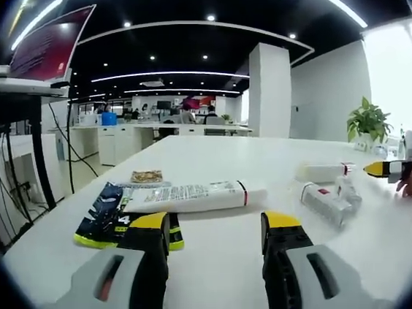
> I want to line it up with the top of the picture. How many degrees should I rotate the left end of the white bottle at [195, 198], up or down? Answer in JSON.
{"turn": "up", "degrees": 4}
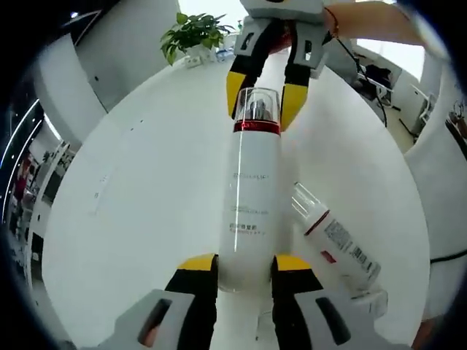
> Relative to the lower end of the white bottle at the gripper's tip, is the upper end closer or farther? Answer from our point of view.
Farther
